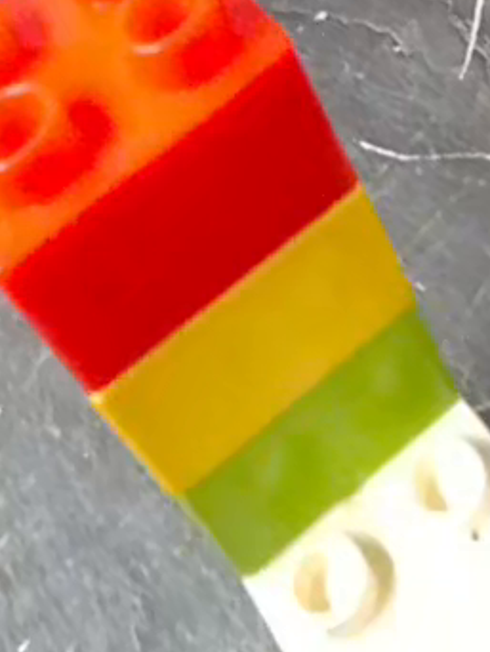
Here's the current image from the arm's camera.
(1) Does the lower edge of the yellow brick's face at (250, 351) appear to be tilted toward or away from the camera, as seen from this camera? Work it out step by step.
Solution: Normal (right, down, forward): x=0.44, y=0.61, z=-0.66
Result: away
